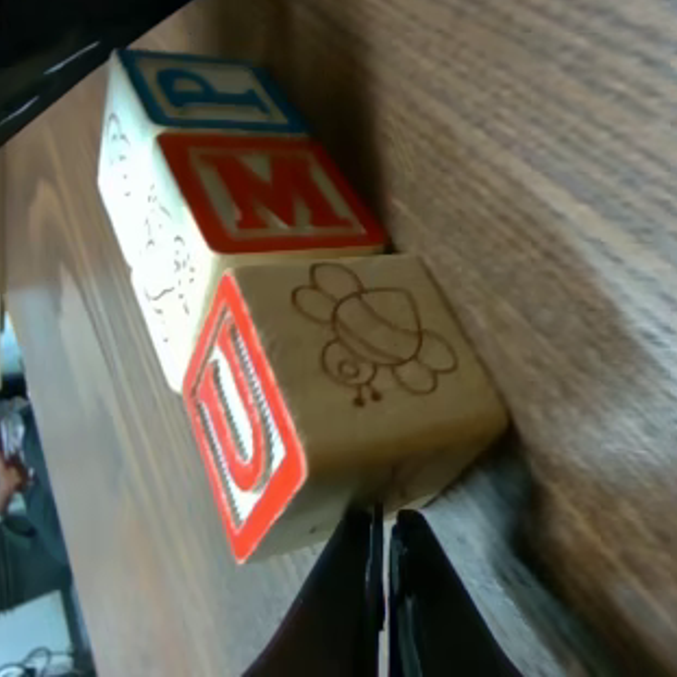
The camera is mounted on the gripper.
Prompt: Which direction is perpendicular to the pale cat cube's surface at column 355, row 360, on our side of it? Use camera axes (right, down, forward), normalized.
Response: [0.27, -0.55, -0.79]

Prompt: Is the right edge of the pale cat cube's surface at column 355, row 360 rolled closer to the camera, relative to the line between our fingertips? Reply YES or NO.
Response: NO

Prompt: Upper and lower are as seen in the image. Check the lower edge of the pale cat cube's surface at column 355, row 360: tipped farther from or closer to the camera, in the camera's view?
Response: Closer

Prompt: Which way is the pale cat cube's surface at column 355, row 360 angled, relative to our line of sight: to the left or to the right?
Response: Right

